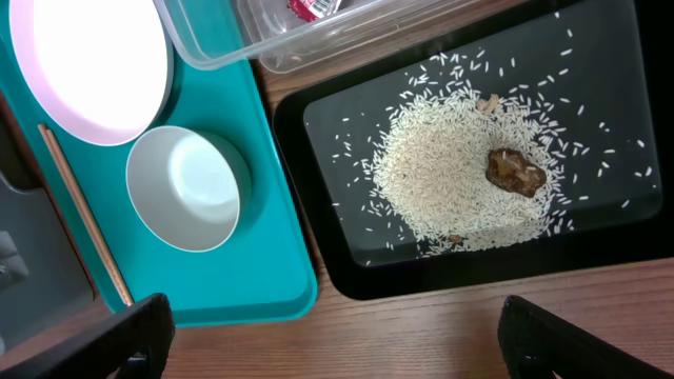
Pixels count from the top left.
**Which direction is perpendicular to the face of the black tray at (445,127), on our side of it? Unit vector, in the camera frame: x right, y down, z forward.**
[-0.27, 0.30, -0.92]

